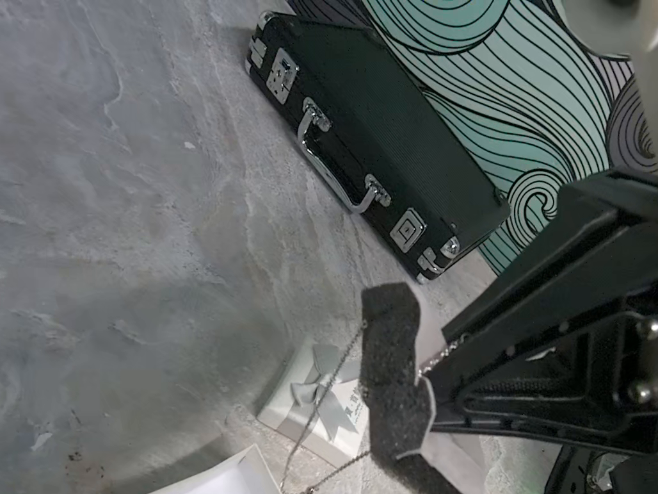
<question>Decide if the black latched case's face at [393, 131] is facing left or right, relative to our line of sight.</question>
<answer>Right.</answer>
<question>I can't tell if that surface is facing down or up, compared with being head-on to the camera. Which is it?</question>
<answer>Up.</answer>
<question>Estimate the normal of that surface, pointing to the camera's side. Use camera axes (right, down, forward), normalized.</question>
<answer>[0.46, -0.64, -0.62]</answer>
